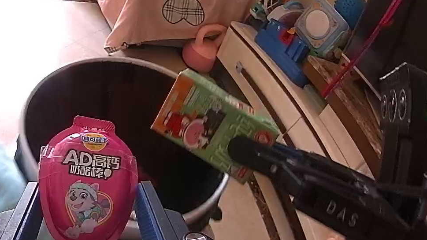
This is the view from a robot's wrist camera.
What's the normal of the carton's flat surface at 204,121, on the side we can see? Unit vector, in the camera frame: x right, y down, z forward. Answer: x=-0.04, y=0.29, z=-0.96
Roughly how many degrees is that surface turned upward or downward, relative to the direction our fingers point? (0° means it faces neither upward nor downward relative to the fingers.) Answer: Downward by 4°.
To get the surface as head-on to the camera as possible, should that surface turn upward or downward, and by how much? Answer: Turn it upward by 17°.
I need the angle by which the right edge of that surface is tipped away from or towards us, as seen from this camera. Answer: Towards us by 4°.
